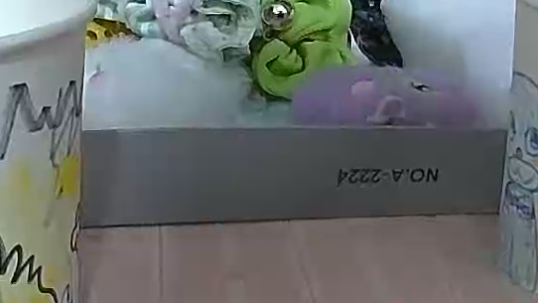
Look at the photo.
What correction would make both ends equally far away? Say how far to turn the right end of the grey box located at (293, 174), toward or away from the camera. Turn it 13° toward the camera
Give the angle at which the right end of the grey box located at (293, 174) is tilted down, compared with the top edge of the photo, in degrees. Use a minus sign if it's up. -1
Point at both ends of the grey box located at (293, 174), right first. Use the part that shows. (505, 175) and (81, 180)
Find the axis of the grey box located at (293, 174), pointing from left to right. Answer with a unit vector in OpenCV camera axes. x=0.98, y=-0.01, z=0.17
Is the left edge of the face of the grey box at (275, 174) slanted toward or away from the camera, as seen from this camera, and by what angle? 11° toward the camera
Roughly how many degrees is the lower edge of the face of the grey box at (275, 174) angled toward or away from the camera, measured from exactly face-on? 27° away from the camera
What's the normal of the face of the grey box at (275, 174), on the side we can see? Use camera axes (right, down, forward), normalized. x=0.16, y=0.41, z=-0.90
